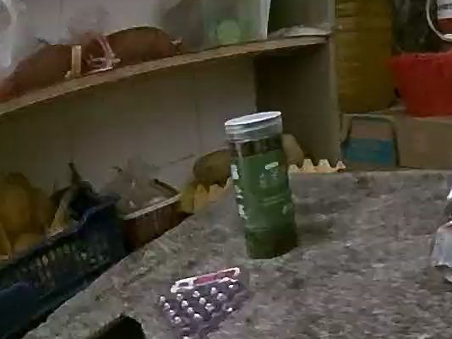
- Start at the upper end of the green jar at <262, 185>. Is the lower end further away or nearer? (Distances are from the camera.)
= Further away
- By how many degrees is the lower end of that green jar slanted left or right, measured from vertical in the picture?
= 8° right
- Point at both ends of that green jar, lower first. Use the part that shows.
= <274, 257> and <253, 114>
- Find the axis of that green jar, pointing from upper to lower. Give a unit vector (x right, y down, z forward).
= x=0.17, y=0.97, z=0.15
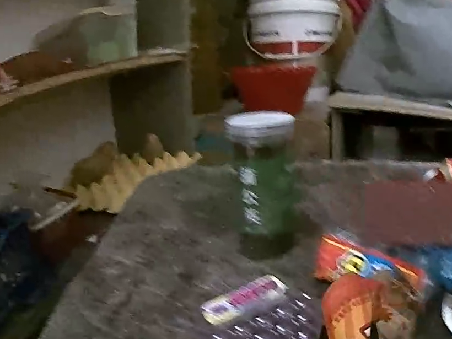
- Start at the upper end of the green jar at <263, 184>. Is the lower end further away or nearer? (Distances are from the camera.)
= Further away
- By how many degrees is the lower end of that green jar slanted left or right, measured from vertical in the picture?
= 5° right
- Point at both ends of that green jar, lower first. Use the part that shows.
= <271, 256> and <258, 111>
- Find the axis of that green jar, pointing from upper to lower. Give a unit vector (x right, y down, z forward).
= x=0.13, y=0.96, z=0.25
